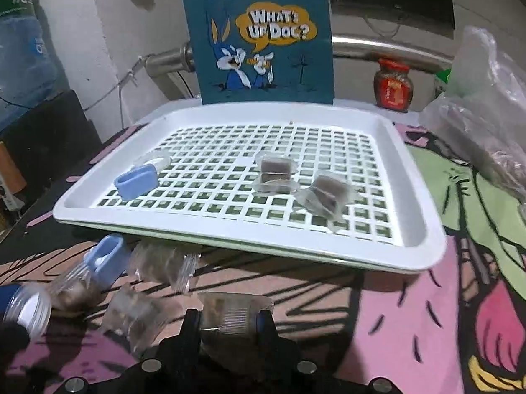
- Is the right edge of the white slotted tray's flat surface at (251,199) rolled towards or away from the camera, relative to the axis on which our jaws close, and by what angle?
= 9 degrees towards the camera
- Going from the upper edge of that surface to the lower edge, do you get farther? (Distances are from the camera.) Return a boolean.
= False
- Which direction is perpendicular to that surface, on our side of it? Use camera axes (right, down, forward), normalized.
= [-0.06, -0.81, -0.58]
